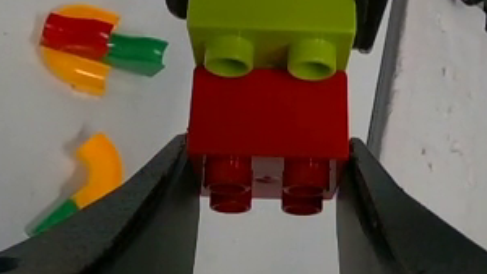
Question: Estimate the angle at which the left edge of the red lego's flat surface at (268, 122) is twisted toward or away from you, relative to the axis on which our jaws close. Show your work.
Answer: Normal (right, down, forward): x=-0.02, y=-0.27, z=-0.96
Line between the fingertips: x=1.00, y=0.02, z=-0.09
Result: 4 degrees toward

